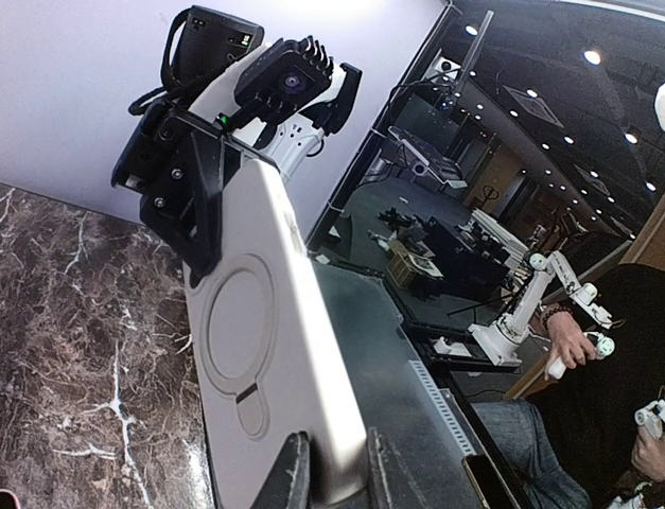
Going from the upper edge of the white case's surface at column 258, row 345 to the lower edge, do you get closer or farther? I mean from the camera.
closer

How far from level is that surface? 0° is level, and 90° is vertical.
79°

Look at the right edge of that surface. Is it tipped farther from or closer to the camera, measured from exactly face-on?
closer

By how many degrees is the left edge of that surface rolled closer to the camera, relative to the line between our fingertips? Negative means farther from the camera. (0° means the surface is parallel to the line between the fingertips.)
-40

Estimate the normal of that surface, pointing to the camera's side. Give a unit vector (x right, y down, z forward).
[-0.66, -0.31, -0.69]

